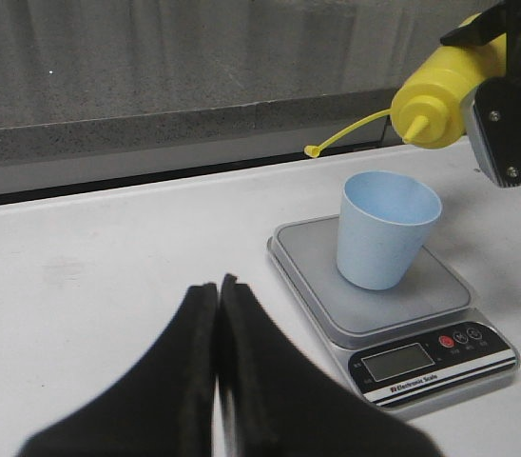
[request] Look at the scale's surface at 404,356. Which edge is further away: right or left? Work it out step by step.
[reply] Normal (right, down, forward): (0.14, -0.71, -0.69)
Result: Right.
